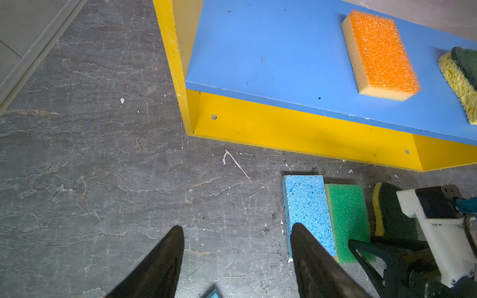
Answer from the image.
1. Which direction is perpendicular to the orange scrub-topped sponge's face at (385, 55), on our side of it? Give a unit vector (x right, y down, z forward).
(0.17, -0.30, -0.94)
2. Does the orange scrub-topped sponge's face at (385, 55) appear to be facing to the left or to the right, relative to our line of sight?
Right
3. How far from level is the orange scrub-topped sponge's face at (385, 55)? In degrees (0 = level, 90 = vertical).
1 degree
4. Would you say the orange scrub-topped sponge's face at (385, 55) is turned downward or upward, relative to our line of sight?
Up
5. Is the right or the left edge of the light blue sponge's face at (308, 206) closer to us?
Left
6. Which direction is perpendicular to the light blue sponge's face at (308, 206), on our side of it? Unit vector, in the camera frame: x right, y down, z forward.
(0.20, -0.30, -0.93)
